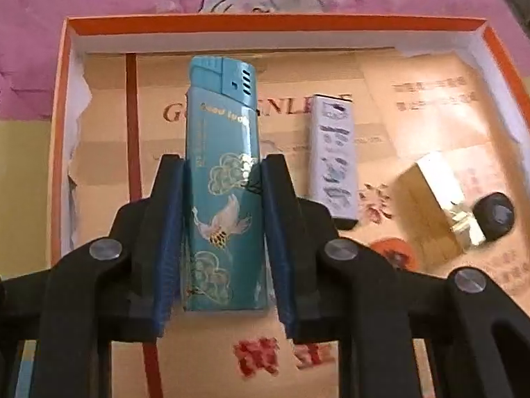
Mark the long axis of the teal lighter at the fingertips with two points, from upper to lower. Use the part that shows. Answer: 220,56 and 225,312
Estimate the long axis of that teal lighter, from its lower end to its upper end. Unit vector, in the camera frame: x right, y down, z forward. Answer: (-0.06, -0.94, 0.32)
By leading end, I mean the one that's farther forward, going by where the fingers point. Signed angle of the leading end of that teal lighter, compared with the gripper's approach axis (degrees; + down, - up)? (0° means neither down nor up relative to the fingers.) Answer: -36
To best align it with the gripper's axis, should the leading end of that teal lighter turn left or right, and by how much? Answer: turn it 1 degree right
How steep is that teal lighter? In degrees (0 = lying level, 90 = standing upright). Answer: 1 degree
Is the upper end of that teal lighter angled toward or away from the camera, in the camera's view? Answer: away from the camera
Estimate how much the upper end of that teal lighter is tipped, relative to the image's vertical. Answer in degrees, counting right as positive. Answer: -1
